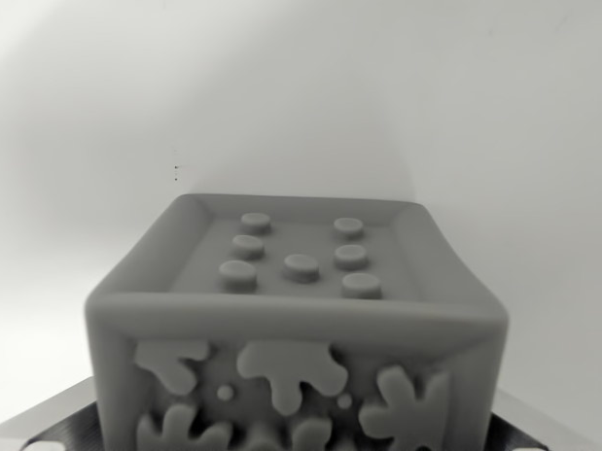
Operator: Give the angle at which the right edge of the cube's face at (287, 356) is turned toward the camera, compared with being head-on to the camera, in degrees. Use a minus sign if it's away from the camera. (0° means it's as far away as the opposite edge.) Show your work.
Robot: Normal (right, down, forward): x=0.01, y=0.37, z=-0.93
Result: 1
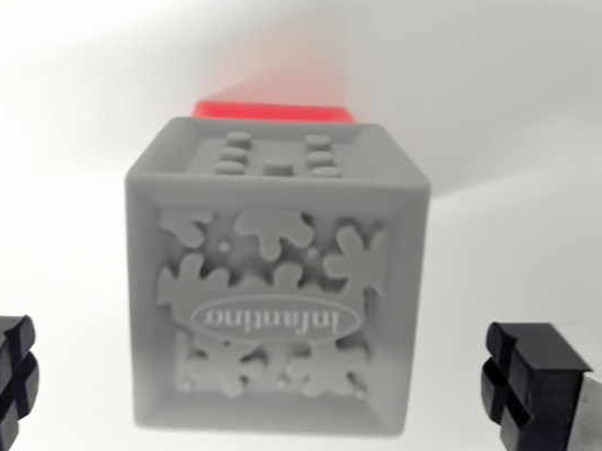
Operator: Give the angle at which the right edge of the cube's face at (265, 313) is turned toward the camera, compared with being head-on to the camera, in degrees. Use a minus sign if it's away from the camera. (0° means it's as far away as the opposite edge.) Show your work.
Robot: Normal (right, down, forward): x=0.06, y=0.31, z=-0.95
Result: 0
